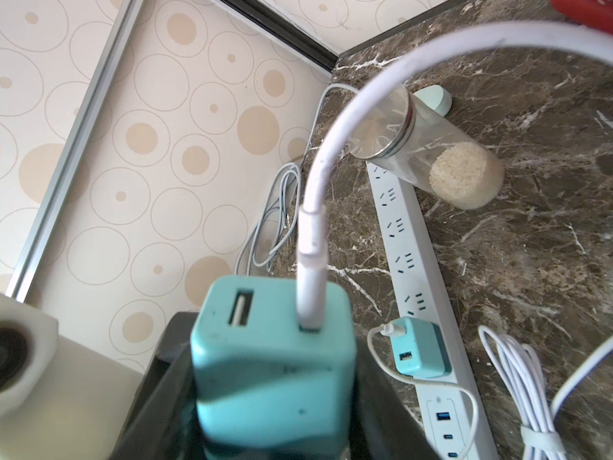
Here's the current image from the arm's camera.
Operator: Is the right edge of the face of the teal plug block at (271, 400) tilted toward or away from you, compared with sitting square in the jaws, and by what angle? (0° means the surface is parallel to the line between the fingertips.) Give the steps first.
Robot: Normal (right, down, forward): x=-0.01, y=0.44, z=-0.90
Line between the fingertips: x=1.00, y=0.00, z=0.10
Result: 6° toward
